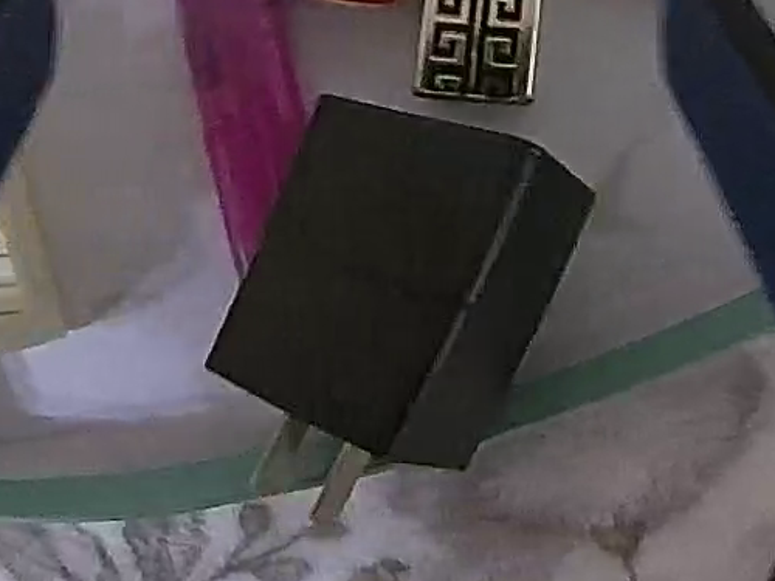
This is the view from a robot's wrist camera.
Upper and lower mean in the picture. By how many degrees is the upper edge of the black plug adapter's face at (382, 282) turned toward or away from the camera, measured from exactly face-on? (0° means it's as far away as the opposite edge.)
11 deg away from the camera
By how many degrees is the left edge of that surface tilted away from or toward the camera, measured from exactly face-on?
29 deg away from the camera
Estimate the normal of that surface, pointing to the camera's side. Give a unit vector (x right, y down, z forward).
[-0.47, -0.17, -0.87]
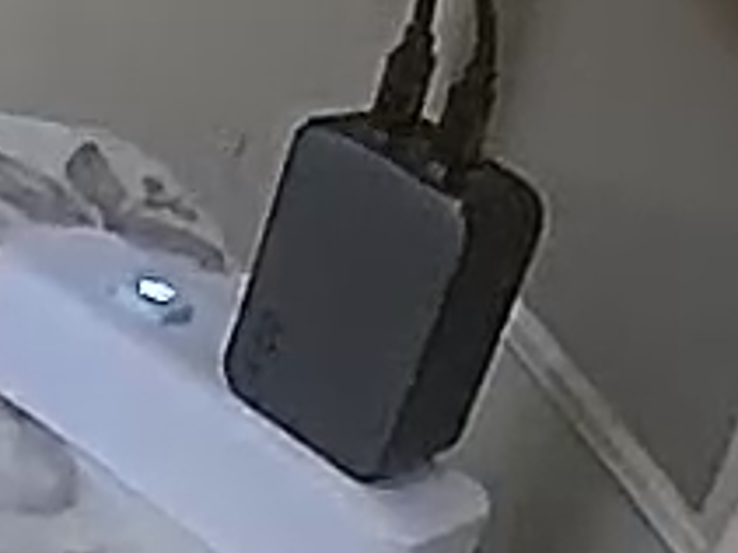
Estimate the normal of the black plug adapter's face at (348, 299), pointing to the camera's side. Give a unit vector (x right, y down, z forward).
[-0.42, 0.20, -0.89]
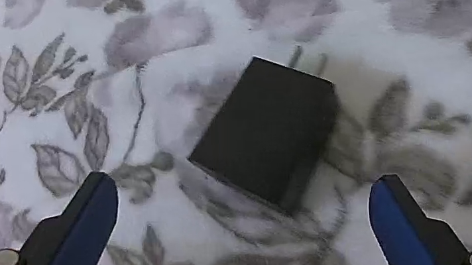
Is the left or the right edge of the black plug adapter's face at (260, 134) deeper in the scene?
the left edge
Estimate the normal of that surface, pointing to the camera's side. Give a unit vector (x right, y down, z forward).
[-0.31, -0.40, -0.86]
